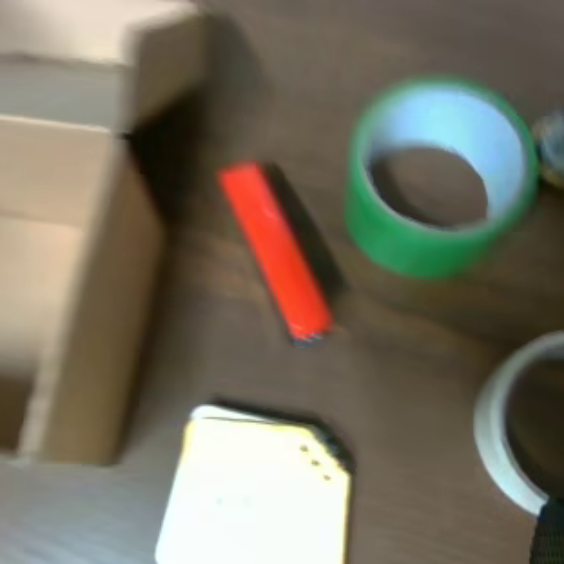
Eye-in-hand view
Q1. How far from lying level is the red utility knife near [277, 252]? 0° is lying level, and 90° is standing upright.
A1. 7 degrees

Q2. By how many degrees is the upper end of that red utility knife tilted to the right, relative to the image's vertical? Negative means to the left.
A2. -25

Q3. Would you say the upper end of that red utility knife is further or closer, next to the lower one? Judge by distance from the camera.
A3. Further

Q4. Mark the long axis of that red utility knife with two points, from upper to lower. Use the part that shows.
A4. [236, 164] and [317, 338]

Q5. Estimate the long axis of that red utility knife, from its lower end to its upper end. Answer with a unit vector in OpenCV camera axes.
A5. [-0.38, -0.83, 0.41]

